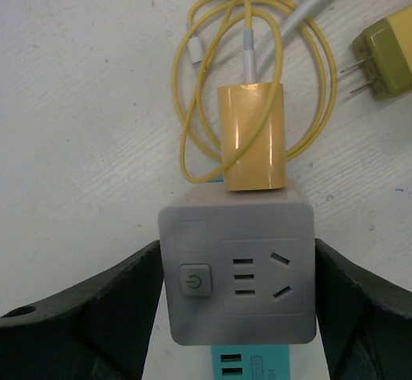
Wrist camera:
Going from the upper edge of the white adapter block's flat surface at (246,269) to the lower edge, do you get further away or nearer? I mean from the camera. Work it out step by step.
Normal (right, down, forward): (-0.19, 0.16, -0.97)
Result: further away

